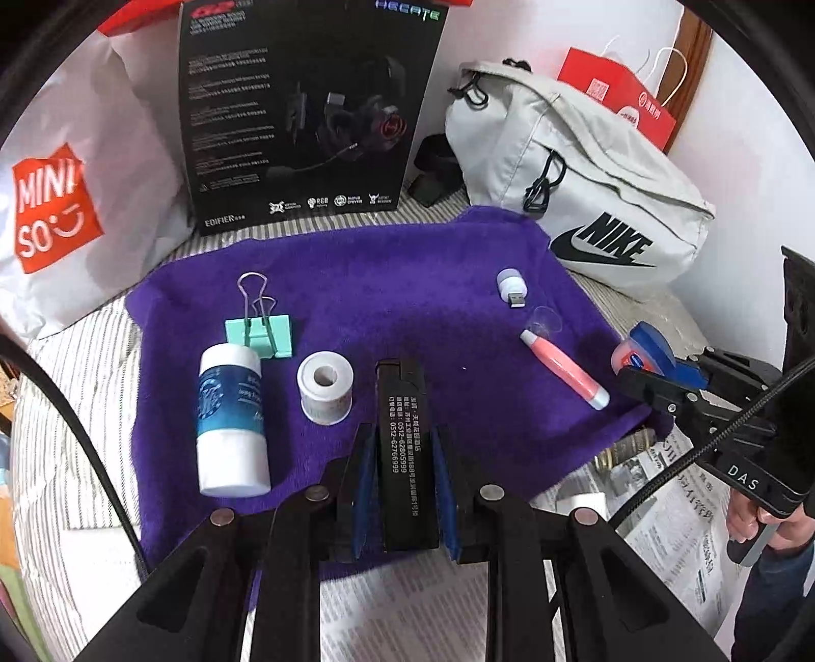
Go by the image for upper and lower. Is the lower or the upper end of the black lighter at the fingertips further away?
upper
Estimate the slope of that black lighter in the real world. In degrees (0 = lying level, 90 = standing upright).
2 deg
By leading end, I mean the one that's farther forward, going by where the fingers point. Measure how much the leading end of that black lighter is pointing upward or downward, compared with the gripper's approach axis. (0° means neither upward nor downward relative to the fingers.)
up by 43 deg
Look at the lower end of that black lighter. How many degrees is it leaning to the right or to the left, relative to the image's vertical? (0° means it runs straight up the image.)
right by 5 deg
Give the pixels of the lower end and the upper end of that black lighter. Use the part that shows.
(413, 550) and (396, 359)
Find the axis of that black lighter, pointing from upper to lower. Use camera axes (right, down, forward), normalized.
(0.09, 0.81, -0.59)
